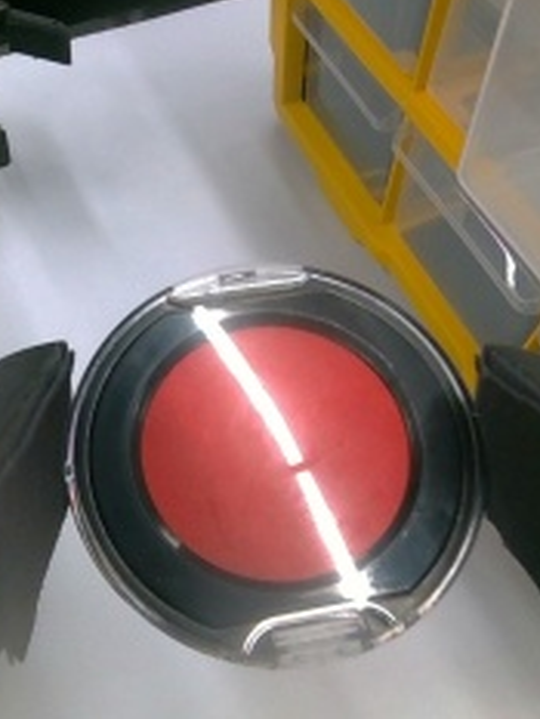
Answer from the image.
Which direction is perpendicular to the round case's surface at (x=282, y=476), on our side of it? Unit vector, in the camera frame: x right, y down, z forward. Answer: (0.08, -0.22, -0.97)
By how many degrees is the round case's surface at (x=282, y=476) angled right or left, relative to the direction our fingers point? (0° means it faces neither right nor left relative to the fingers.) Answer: 1° left.
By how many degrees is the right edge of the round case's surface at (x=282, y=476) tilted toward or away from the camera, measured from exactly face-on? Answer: 6° away from the camera.
